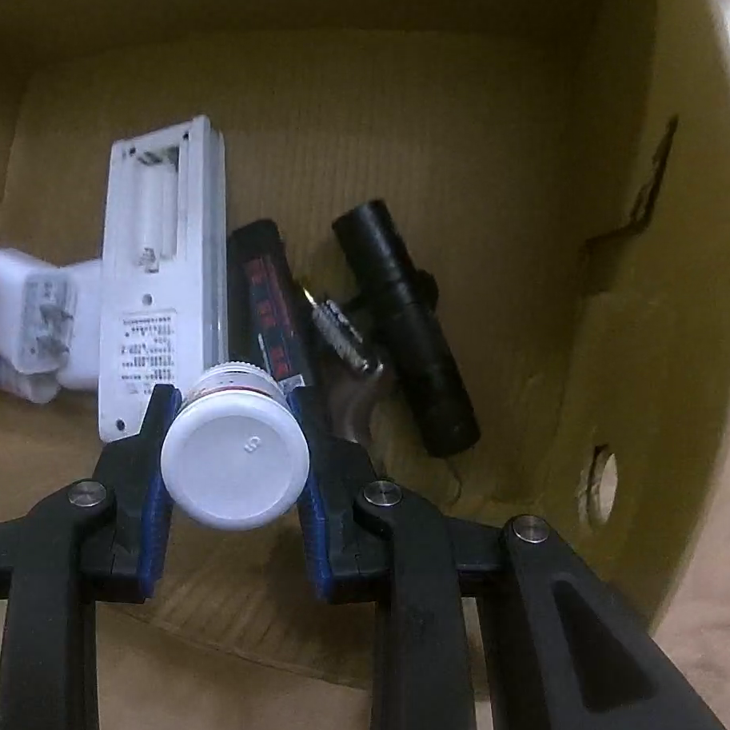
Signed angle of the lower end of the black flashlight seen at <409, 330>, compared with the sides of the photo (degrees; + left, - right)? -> -22
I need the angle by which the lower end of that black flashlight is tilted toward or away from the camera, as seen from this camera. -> Away by 5 deg
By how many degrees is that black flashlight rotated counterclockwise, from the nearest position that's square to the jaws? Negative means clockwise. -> 24
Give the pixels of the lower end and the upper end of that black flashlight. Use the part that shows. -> <455, 455> and <356, 206>
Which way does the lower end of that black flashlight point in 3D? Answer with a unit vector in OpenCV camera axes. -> x=0.38, y=0.92, z=0.12
